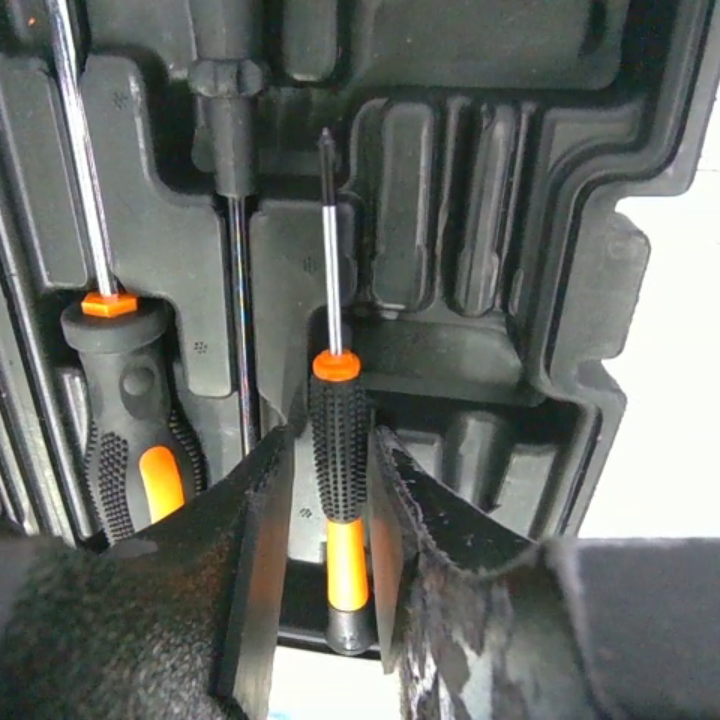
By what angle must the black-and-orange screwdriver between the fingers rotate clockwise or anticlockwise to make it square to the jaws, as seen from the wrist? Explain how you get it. Ends: upper (325, 129); lower (350, 654)
Axis, lower to upper (right, down, forward): [-0.03, -0.94, -0.35]
Fingers: [-0.03, -0.76, 0.65]
Result: turn it 3 degrees clockwise
